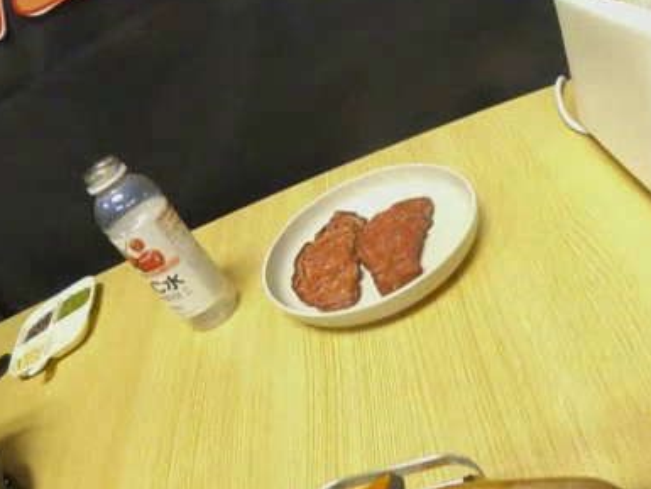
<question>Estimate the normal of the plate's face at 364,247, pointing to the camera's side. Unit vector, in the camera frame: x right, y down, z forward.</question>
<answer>x=-0.47, y=-0.70, z=-0.55</answer>
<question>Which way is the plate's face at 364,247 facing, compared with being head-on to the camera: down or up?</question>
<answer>up</answer>
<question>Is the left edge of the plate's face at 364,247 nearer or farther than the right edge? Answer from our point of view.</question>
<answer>farther</answer>
